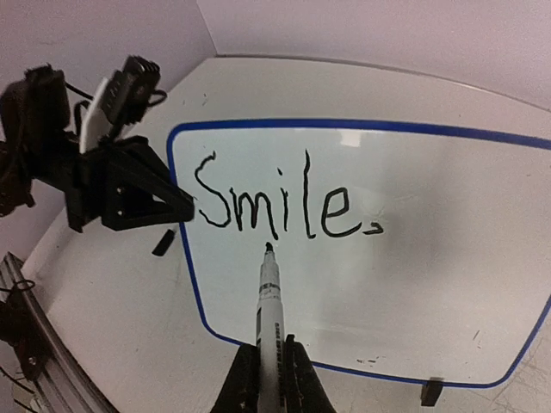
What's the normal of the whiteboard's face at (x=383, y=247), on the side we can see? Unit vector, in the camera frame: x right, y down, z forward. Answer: x=-0.37, y=0.37, z=-0.85
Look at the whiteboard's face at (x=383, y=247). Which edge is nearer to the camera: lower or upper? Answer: upper
